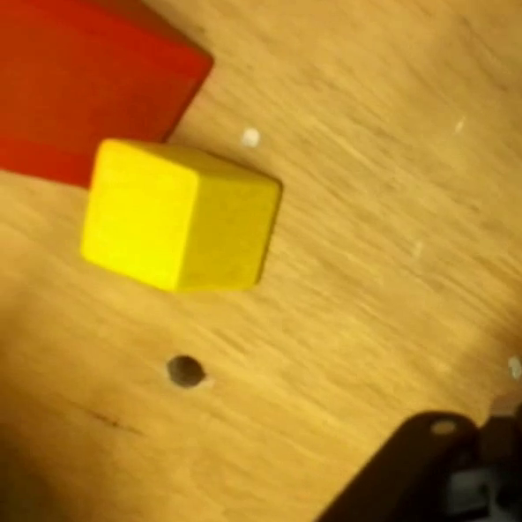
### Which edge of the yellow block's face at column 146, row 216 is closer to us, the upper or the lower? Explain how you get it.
Normal (right, down, forward): [-0.41, 0.22, -0.89]
Result: Upper.

